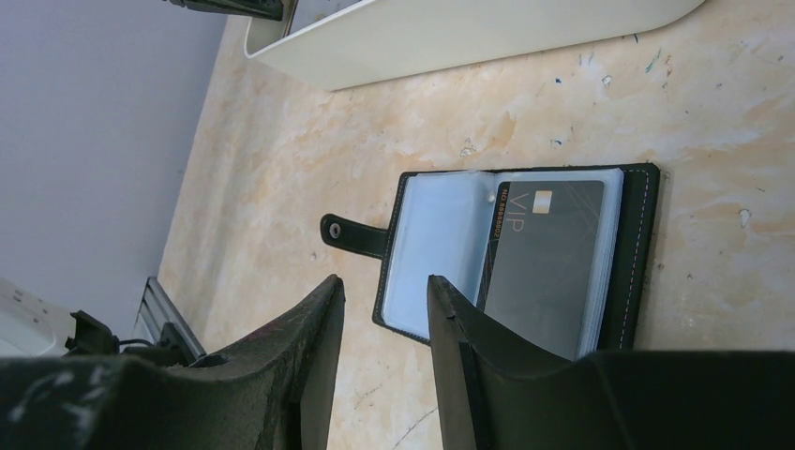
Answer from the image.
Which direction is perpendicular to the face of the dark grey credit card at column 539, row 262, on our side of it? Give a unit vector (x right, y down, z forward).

[-0.72, -0.21, -0.66]

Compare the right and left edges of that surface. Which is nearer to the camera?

Right

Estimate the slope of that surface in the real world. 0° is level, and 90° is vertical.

1 degree

